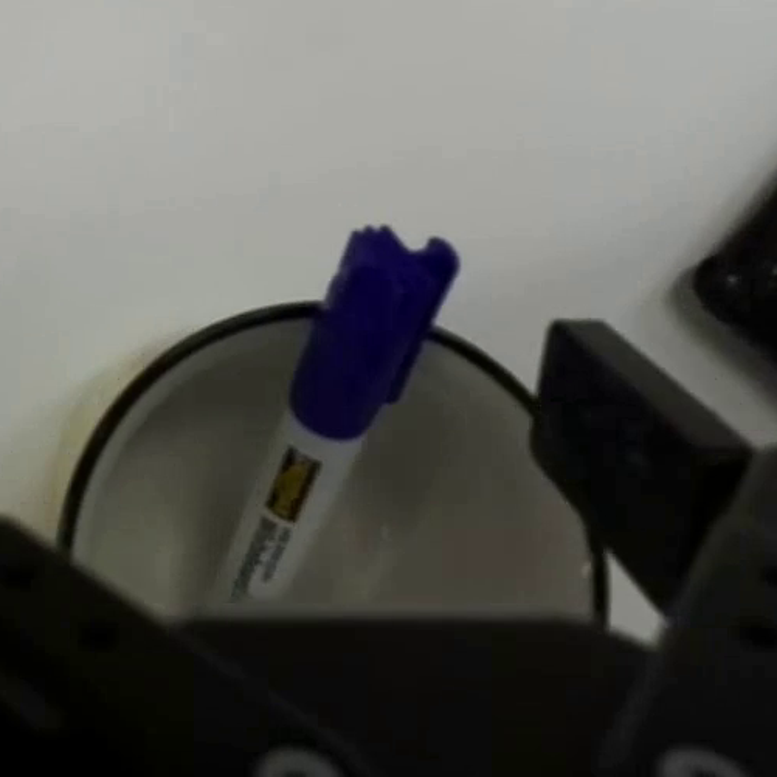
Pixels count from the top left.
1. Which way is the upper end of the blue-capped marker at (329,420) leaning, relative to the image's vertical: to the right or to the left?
to the right
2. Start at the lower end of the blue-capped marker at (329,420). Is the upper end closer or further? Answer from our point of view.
closer
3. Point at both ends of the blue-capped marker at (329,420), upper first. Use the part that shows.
(421,231) and (236,613)
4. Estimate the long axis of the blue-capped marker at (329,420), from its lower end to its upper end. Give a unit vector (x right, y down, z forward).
x=0.35, y=-0.68, z=-0.65
